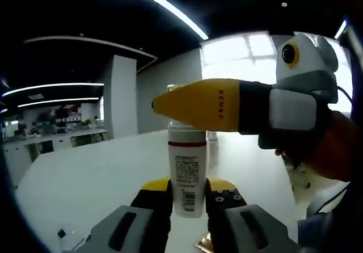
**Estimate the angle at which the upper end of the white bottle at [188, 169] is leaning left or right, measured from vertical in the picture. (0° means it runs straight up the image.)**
0 degrees.

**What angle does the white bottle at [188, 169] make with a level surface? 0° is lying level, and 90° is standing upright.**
86 degrees.

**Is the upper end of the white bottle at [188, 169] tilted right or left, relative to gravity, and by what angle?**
Right by 3 degrees.

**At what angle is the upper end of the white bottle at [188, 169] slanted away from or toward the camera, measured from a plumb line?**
Toward by 2 degrees.

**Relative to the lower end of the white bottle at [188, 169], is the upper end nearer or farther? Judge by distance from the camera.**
Nearer.

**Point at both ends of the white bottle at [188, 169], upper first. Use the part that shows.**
[187, 120] and [188, 217]

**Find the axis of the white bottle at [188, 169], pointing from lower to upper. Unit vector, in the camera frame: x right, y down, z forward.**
(-0.02, -0.99, -0.13)

